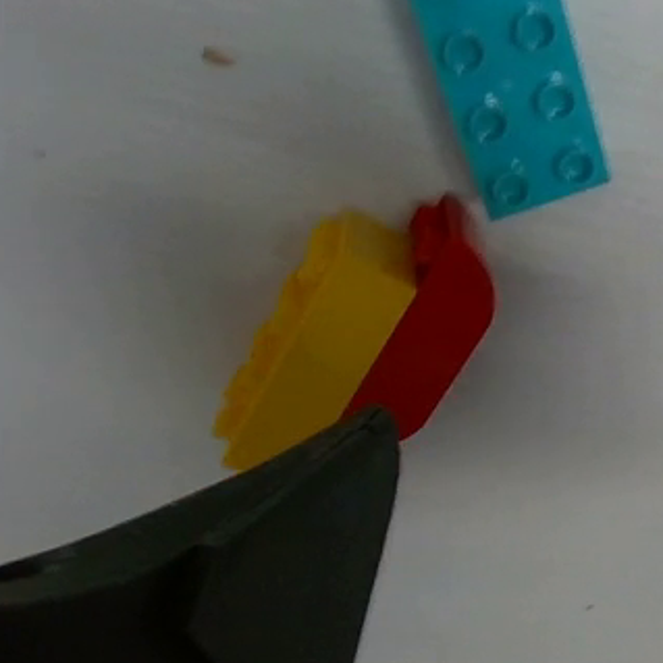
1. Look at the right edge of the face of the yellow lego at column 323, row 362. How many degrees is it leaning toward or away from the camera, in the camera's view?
8° toward
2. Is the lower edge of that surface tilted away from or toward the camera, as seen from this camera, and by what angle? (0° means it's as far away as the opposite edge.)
24° away
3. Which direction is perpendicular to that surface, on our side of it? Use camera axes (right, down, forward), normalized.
[-0.12, 0.37, -0.92]
